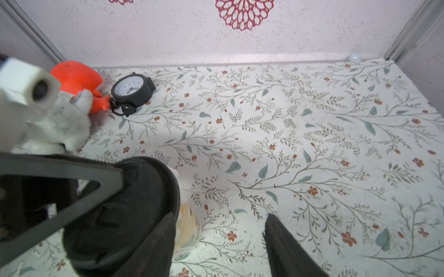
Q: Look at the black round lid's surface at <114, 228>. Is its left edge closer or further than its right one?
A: Further
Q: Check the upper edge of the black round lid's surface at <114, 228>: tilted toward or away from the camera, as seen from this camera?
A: Away
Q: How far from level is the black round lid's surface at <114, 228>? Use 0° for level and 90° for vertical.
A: 8°
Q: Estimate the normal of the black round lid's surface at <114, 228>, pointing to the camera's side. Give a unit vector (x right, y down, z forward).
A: x=-0.12, y=-0.67, z=-0.73
